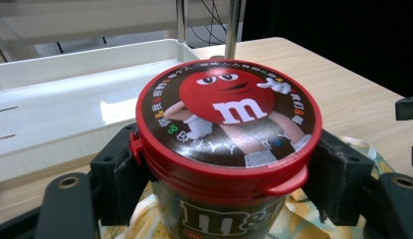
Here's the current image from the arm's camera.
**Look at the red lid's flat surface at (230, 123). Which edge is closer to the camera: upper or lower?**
the lower edge

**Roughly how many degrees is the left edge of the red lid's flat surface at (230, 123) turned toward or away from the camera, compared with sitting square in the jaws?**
toward the camera by 1°

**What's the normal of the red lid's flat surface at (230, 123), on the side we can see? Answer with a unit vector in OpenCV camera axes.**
[0.02, -0.75, -0.66]

